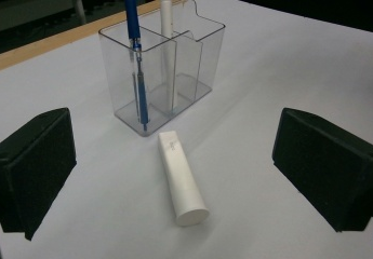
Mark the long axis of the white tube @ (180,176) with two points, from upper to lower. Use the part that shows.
(166,131) and (195,224)
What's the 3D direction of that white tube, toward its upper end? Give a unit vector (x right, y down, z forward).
x=-0.27, y=-0.66, z=0.70
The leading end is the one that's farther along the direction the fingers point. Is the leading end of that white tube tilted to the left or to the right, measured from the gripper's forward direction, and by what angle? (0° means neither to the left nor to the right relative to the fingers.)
left by 12 degrees
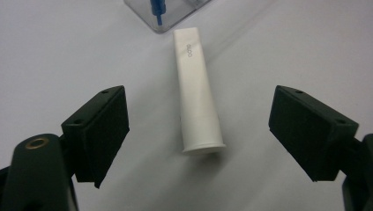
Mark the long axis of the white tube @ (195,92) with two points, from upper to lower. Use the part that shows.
(185,28) and (205,153)
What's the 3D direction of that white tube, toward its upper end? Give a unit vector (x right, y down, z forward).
x=-0.12, y=-0.91, z=0.39
